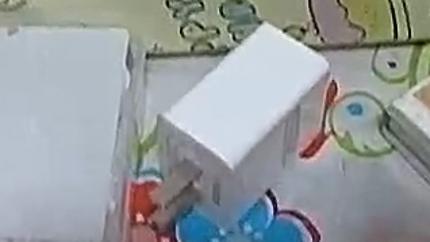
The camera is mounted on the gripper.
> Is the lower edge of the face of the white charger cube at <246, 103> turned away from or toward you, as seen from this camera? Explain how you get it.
Normal (right, down, forward): [0.01, -0.57, -0.82]
Result: toward
